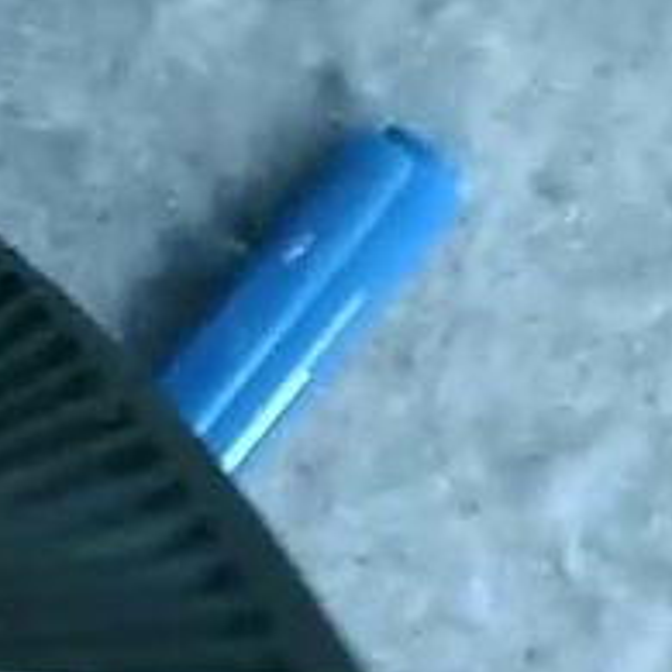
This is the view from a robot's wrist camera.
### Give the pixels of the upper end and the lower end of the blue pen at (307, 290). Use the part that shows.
(434, 144) and (183, 434)

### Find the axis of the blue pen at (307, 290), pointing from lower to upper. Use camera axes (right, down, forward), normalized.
[0.64, -0.77, 0.07]

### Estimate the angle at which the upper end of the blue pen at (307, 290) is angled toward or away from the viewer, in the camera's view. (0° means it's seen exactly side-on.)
5° away

